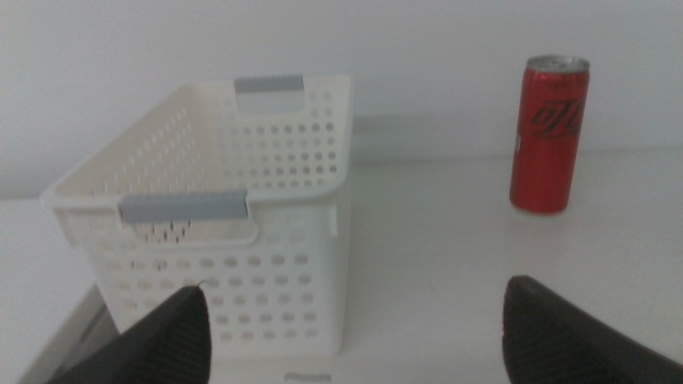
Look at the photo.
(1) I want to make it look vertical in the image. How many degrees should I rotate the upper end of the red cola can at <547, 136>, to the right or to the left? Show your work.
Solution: Ends: upper <559, 56>; lower <536, 213>
Result: Turn it 8 degrees to the left.
